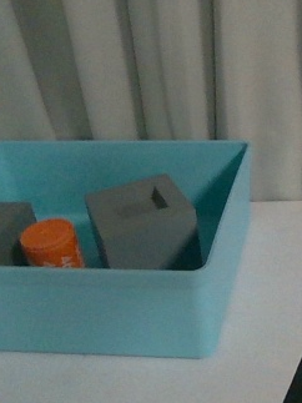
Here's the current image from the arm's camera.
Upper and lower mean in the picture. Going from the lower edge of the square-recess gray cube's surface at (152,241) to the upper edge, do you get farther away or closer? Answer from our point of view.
closer
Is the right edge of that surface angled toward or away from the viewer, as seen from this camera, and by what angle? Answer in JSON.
{"direction": "away", "degrees": 18}
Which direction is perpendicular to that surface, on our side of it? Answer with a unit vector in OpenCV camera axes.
(0.26, 0.46, -0.85)
